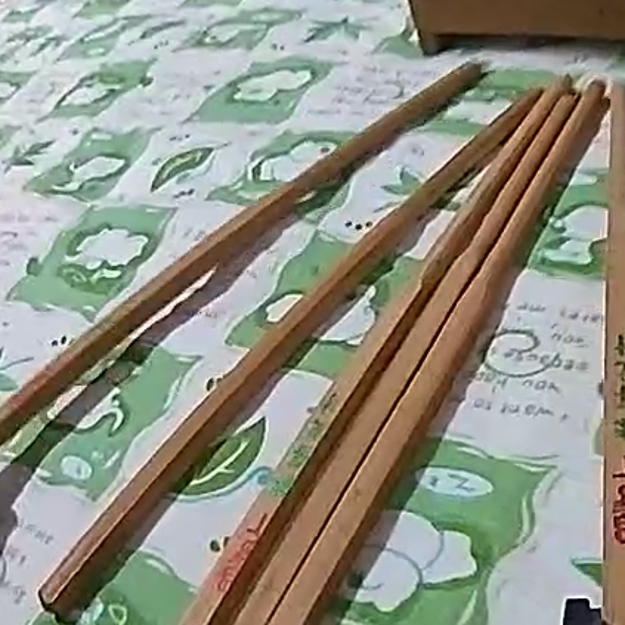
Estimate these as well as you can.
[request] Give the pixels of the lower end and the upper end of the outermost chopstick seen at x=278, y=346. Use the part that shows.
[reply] x=48, y=609 and x=531, y=101
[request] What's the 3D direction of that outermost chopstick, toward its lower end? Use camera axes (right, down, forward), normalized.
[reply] [-0.63, 0.63, -0.45]
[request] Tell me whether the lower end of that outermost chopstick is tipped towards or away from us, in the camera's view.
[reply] Towards
